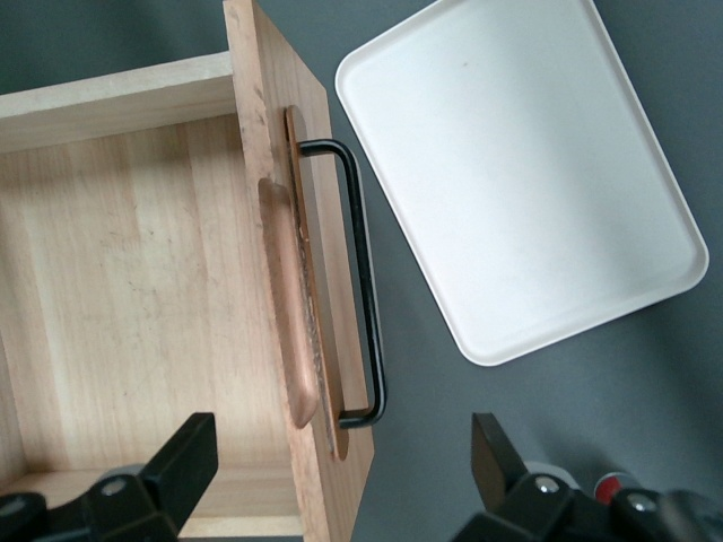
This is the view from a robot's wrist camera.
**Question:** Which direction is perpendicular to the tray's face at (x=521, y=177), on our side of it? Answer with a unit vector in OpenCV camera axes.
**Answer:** x=-0.18, y=0.11, z=-0.98

